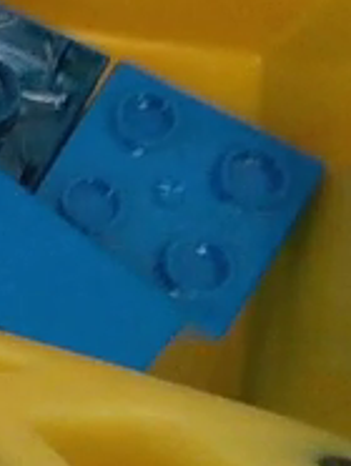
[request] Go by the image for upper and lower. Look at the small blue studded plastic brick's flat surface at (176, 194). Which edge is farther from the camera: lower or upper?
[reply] Upper
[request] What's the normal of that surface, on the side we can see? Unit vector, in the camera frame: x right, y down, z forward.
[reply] [0.21, -0.27, -0.94]
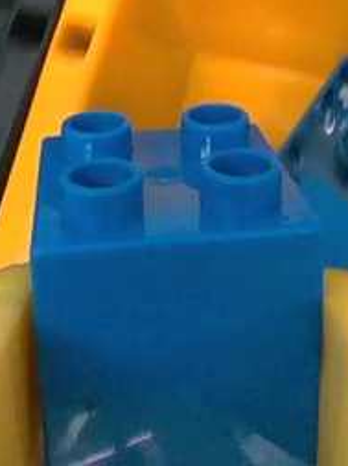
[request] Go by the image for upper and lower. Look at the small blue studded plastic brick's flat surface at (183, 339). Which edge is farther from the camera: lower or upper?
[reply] Lower
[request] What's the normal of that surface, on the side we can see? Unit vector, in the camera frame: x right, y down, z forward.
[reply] [0.10, 0.50, -0.86]
